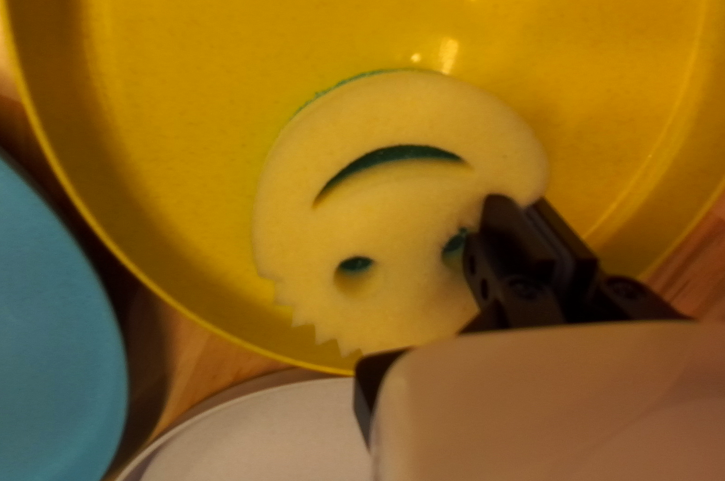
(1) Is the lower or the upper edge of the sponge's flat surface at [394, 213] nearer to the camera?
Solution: the upper edge
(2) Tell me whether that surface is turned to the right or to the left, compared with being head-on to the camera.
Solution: to the right
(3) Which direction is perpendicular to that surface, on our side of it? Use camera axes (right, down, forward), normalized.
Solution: x=0.12, y=0.45, z=-0.88
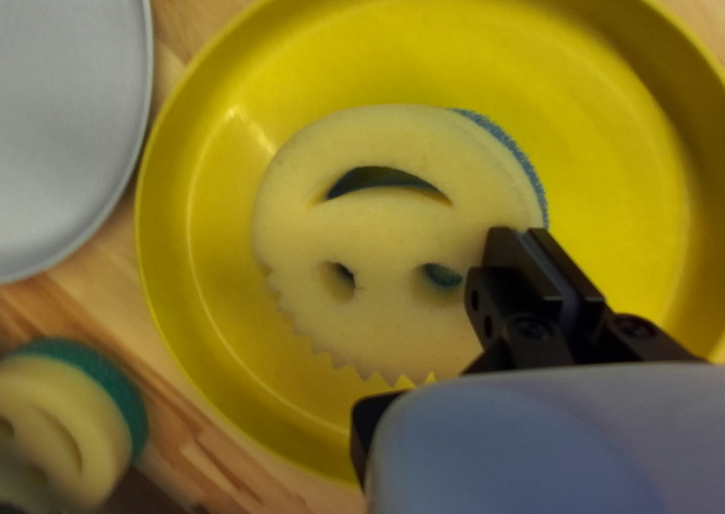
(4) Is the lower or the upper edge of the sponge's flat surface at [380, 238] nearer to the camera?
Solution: the upper edge
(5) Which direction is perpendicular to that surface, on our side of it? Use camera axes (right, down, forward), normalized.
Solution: x=-0.18, y=0.42, z=-0.89
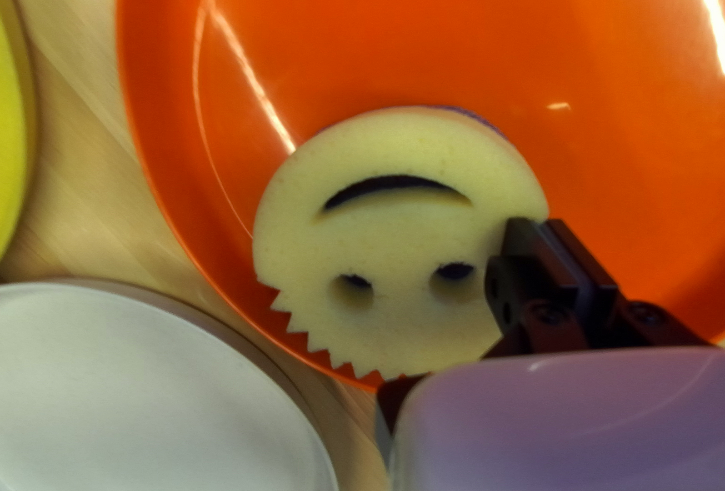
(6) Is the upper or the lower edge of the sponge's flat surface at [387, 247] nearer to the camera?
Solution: the upper edge
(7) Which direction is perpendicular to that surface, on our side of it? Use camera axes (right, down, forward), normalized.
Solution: x=-0.07, y=0.50, z=-0.86
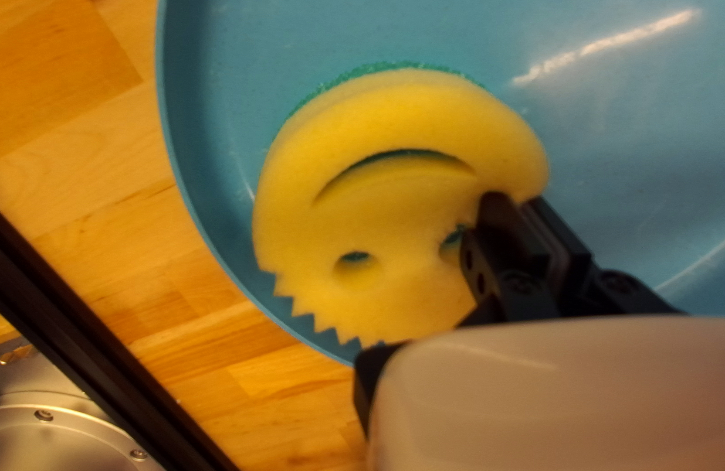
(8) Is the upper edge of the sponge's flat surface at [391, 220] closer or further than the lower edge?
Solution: closer
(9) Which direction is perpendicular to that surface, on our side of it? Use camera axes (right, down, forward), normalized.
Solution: x=0.05, y=0.61, z=-0.79
